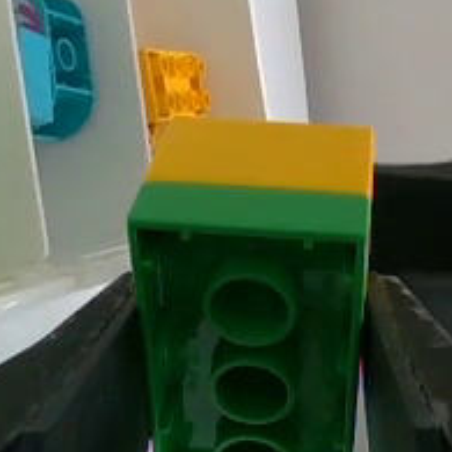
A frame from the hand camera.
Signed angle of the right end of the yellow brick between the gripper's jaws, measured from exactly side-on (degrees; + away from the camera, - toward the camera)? -5
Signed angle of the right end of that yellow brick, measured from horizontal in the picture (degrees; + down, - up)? 3
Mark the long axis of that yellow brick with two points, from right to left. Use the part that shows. (373, 160) and (148, 149)
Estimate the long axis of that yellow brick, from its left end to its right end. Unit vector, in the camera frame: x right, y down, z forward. [0.99, 0.05, -0.12]
